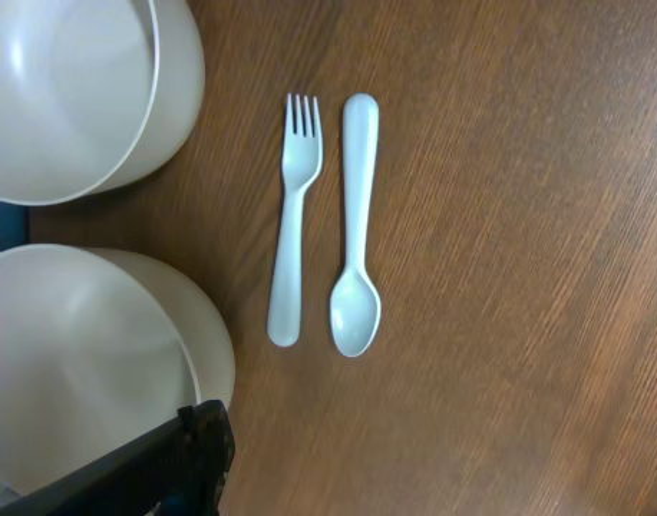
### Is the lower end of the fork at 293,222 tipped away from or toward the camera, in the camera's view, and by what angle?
9 deg away

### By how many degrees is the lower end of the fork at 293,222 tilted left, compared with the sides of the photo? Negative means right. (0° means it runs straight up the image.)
7

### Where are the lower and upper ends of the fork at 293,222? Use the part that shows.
278,346 and 309,97

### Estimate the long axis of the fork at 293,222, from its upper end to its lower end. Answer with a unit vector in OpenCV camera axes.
(-0.13, 0.97, 0.21)

